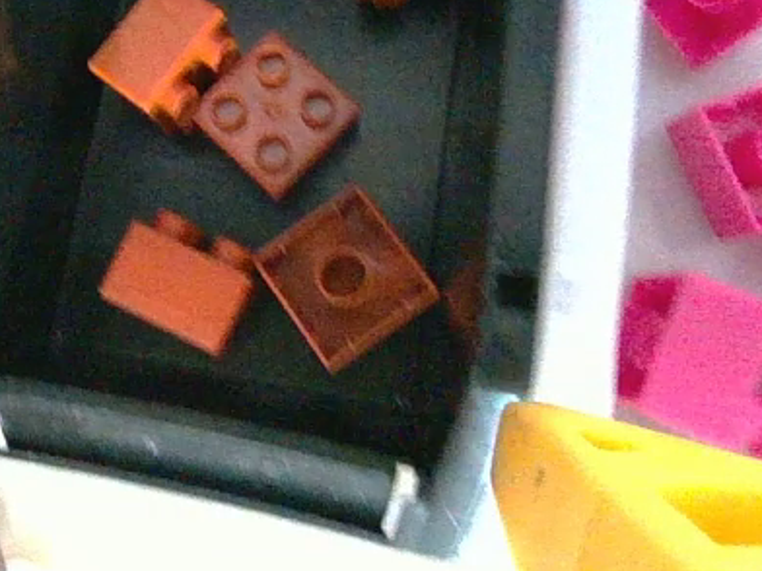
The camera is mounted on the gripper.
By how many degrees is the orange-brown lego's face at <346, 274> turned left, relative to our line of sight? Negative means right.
5

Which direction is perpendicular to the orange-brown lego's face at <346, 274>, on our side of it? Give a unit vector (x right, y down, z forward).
x=-0.04, y=0.04, z=-1.00

